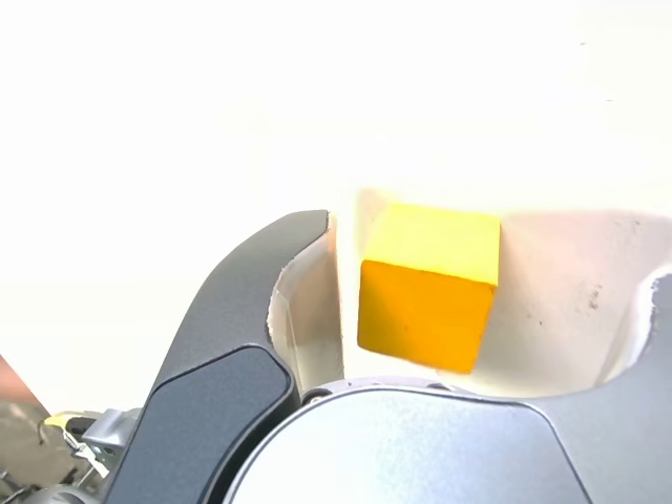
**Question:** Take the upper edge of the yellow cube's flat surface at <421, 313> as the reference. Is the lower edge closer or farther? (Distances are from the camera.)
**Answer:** farther

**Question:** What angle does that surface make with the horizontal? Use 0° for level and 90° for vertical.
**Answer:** 3 degrees

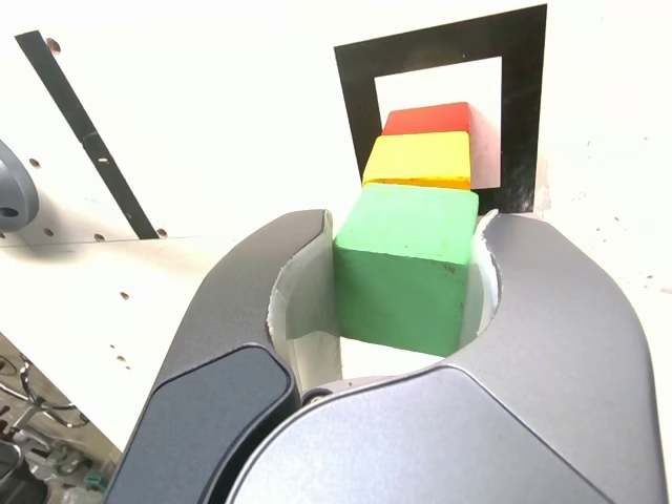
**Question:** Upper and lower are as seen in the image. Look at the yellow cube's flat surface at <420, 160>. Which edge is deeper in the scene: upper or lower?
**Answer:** the upper edge

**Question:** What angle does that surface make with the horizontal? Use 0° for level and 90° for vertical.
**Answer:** 88 degrees

